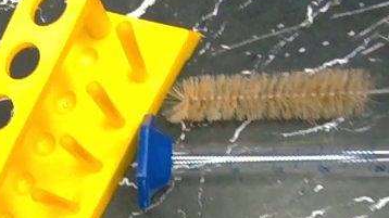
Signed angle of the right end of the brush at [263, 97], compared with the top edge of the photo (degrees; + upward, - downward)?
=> 2
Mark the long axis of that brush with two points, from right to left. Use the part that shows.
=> [388, 93] and [165, 100]
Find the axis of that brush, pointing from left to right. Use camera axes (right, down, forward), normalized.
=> (1.00, 0.04, -0.04)
